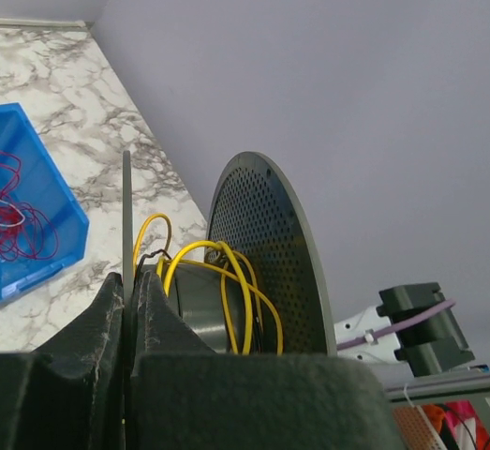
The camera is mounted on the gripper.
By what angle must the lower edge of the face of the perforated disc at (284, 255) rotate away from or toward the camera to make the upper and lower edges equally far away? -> Turn it 3 degrees away from the camera
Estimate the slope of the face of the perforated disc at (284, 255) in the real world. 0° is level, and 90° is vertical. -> 67 degrees
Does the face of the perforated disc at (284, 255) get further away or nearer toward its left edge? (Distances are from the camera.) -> Further away
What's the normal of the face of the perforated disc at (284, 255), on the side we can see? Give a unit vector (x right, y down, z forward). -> [-0.89, -0.06, -0.44]
